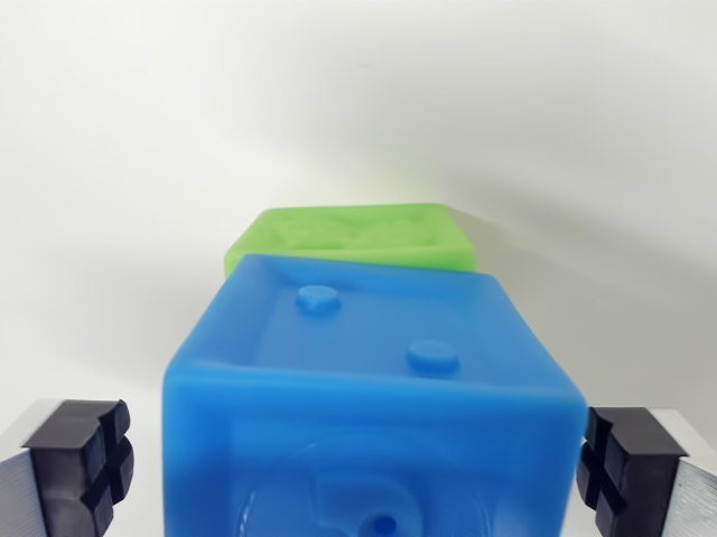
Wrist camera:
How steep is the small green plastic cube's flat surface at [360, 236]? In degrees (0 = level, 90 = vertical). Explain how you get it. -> Normal (right, down, forward): x=-0.03, y=-0.95, z=-0.31
Up: x=-0.02, y=0.29, z=-0.96
Result: 89 degrees
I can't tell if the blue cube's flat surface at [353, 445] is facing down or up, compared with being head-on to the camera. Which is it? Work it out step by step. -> Normal (right, down, forward): x=0.04, y=0.26, z=-0.97
Result: Down
